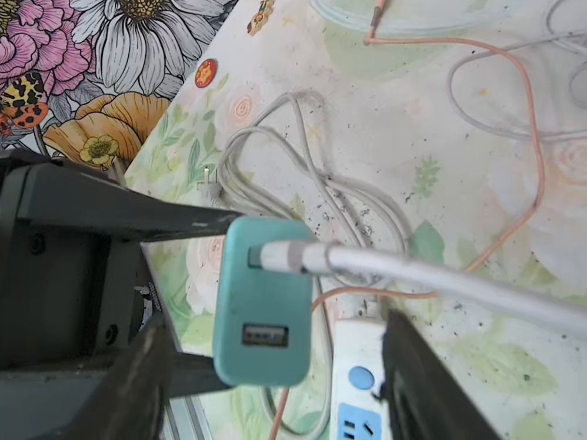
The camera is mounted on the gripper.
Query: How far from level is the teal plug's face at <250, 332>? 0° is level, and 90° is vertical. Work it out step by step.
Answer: Normal (right, down, forward): x=0.23, y=0.01, z=-0.97
Up: x=-0.61, y=-0.23, z=-0.76
Result: 53°
